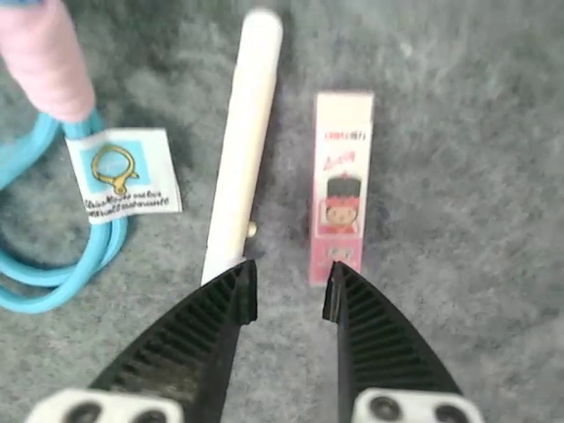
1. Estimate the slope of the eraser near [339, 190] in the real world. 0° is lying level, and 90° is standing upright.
0 degrees
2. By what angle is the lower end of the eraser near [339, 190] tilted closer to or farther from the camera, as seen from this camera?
farther from the camera by 18 degrees
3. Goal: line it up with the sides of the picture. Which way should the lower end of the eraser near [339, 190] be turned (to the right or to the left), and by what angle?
turn it to the right by 4 degrees
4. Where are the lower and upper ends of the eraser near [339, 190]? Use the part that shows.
[333, 287] and [346, 91]
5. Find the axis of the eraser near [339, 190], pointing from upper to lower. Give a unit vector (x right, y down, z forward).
(-0.02, 0.94, 0.34)
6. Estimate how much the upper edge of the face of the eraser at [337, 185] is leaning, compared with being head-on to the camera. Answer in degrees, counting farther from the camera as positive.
-17
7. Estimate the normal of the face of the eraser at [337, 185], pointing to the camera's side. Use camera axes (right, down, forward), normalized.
(-0.01, 0.34, -0.94)
